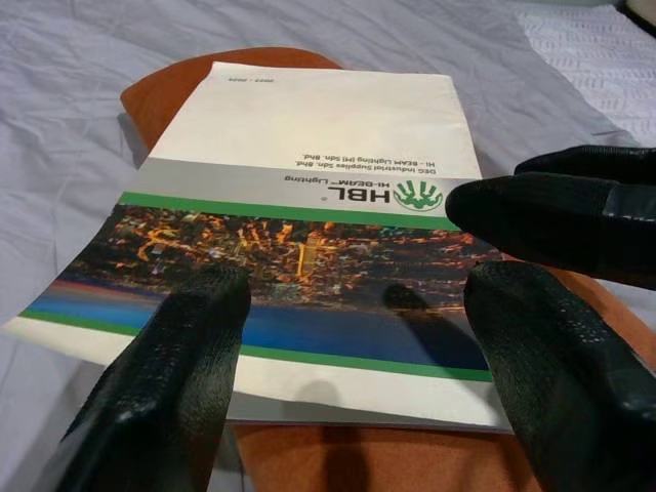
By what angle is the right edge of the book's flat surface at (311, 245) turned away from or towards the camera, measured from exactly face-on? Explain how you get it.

Normal (right, down, forward): [0.03, -0.65, -0.76]
Result: 0°

